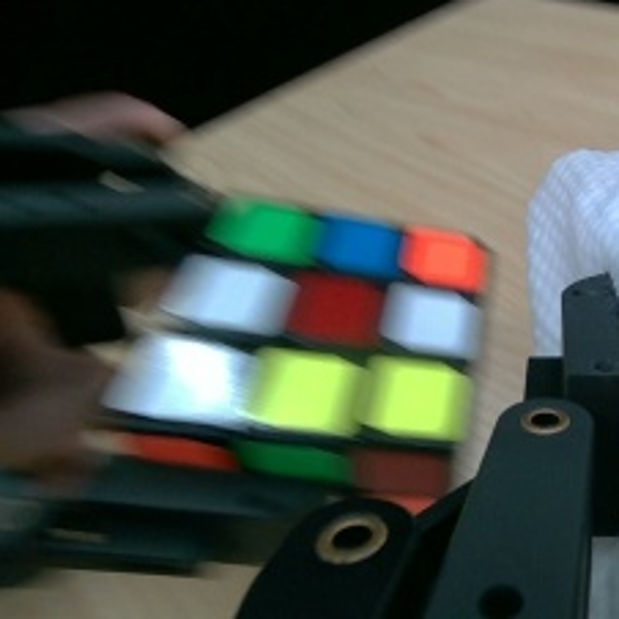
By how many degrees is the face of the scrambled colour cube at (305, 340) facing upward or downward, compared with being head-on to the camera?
34° upward
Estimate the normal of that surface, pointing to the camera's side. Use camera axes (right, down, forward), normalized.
[-0.09, -0.59, -0.80]
